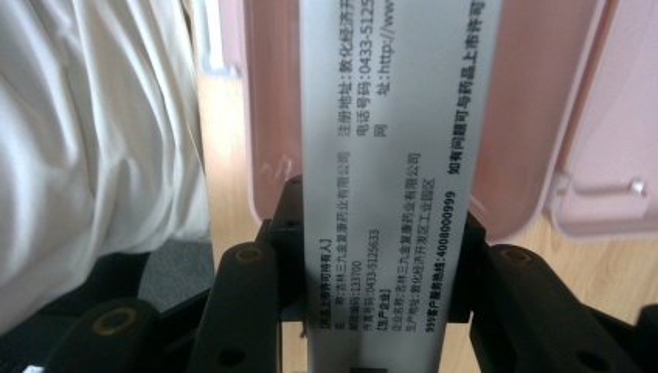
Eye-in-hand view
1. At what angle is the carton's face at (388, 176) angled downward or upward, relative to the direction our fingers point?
4 deg downward
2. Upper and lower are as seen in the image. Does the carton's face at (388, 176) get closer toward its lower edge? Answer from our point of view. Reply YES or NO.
NO
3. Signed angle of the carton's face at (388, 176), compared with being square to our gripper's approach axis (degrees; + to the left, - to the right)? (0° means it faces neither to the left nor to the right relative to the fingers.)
3
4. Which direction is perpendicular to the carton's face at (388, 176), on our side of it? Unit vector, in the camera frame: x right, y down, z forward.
x=-0.05, y=0.37, z=-0.93
